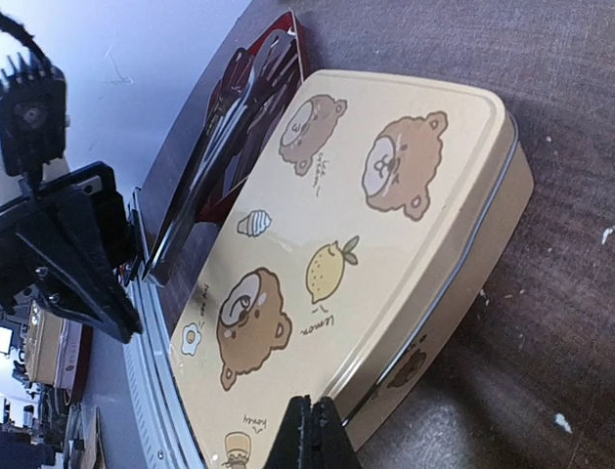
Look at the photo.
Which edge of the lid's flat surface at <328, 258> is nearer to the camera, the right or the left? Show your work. Normal (right, down, forward): x=-0.70, y=-0.30, z=-0.65
Result: the right edge
